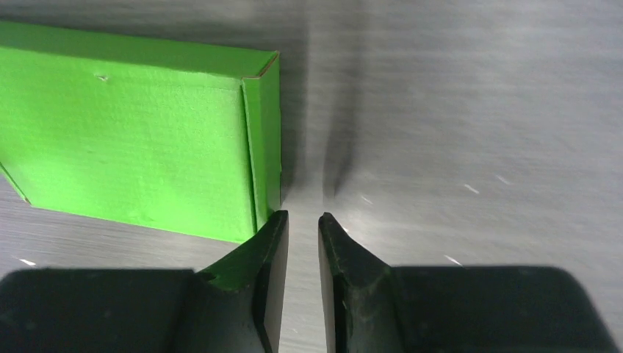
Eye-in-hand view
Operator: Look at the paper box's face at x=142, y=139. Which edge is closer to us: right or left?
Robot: Right
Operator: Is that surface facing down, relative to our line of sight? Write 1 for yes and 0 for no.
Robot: 1
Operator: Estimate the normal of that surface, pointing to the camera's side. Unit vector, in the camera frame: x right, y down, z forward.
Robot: x=-0.17, y=0.61, z=-0.78
